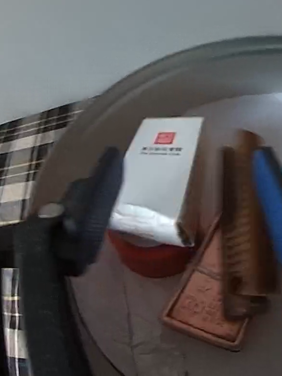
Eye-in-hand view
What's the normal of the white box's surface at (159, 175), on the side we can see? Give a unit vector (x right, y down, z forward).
[-0.26, -0.60, -0.76]
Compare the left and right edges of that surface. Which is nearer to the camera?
Right.
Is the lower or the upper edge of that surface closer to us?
Lower.
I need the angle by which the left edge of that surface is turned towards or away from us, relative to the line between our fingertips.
9 degrees away.
